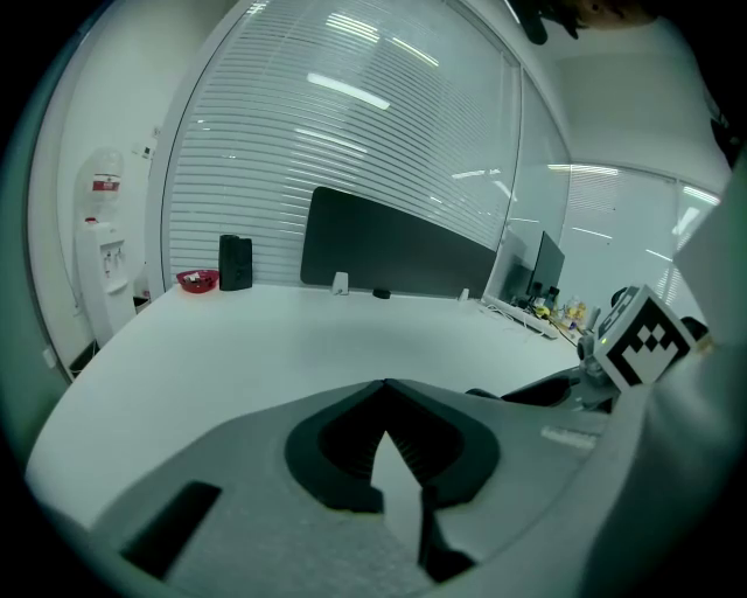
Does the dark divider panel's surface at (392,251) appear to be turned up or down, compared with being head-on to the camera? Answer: Down
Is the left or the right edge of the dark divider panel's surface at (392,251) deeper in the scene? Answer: Right
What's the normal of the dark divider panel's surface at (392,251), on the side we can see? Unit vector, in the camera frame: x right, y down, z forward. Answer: (0.39, 0.41, -0.82)
